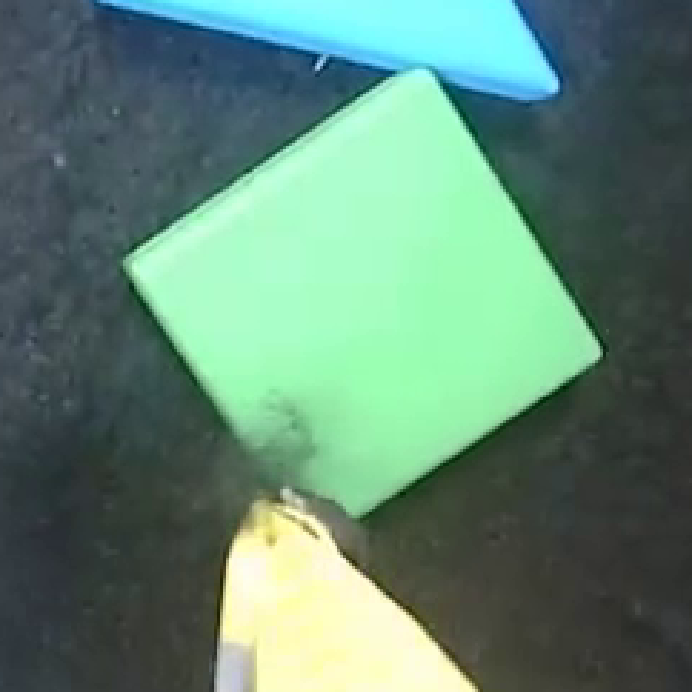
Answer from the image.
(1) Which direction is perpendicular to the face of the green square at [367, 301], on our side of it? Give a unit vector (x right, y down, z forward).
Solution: x=0.25, y=0.11, z=-0.96
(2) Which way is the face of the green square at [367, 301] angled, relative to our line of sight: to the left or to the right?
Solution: Right
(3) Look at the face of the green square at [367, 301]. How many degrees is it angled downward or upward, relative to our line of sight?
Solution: 5° down
